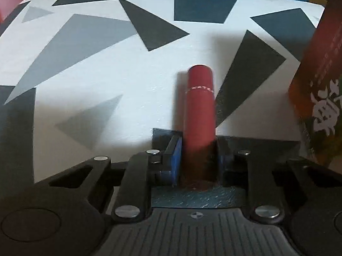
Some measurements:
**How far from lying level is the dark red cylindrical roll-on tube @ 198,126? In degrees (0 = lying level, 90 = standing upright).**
4 degrees

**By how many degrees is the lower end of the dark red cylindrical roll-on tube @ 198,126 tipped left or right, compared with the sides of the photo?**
left by 4 degrees

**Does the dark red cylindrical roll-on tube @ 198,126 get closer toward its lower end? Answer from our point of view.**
yep

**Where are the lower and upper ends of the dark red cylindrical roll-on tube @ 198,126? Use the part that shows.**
195,186 and 202,65

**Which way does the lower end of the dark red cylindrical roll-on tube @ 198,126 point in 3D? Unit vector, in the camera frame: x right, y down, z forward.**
x=-0.13, y=0.80, z=-0.59

